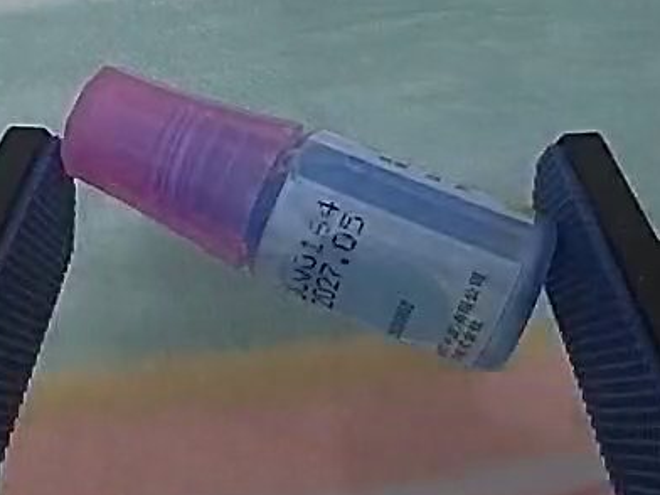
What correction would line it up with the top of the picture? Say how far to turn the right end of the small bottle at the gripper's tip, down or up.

Turn it up by 24 degrees.

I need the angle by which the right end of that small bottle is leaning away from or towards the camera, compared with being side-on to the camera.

Towards the camera by 12 degrees.

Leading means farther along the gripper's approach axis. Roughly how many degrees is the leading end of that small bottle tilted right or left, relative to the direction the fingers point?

Left by 66 degrees.

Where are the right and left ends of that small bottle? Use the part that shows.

x=537, y=307 and x=71, y=105

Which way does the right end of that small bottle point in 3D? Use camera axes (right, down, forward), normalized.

(0.90, 0.40, -0.16)

